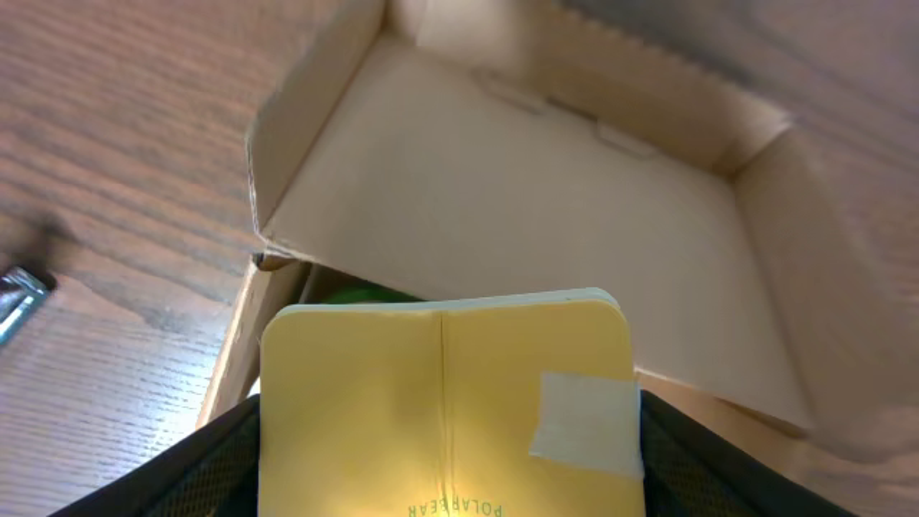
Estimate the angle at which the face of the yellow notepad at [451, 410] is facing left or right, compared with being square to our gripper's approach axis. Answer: 0 degrees
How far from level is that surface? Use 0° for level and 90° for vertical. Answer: 14 degrees
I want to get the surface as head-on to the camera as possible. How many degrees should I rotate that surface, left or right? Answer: Turn it 1 degree right
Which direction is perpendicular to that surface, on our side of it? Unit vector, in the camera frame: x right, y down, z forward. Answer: (0.00, -0.10, -1.00)
